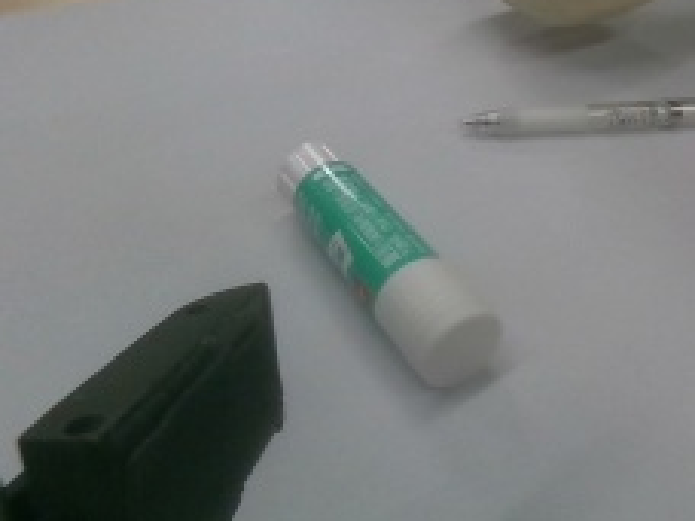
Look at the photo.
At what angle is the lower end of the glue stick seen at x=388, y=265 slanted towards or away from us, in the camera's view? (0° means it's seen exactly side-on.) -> towards us by 42°
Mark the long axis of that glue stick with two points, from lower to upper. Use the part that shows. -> x=481, y=369 and x=292, y=155
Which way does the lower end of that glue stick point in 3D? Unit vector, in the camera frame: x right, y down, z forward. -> x=0.46, y=0.57, z=-0.68
